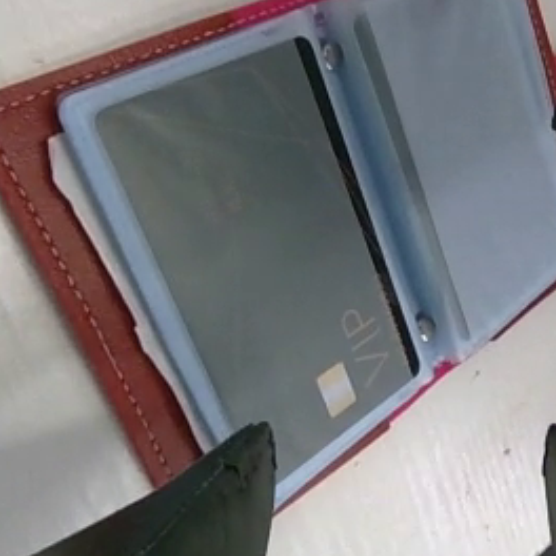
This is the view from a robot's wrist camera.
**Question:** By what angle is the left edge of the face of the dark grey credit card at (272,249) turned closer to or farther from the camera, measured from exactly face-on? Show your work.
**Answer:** Normal (right, down, forward): [0.56, 0.01, -0.83]
Result: 33° closer

